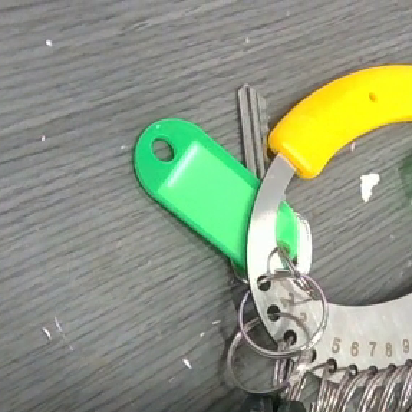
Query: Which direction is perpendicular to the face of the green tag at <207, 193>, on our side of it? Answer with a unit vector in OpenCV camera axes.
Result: [0.45, -0.20, -0.87]
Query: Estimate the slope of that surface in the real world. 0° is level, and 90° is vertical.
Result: 2 degrees.
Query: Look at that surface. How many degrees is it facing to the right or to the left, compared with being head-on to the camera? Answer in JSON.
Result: {"direction": "right", "degrees": 27}
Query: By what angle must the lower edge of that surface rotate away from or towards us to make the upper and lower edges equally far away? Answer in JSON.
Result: {"turn": "away", "degrees": 14}
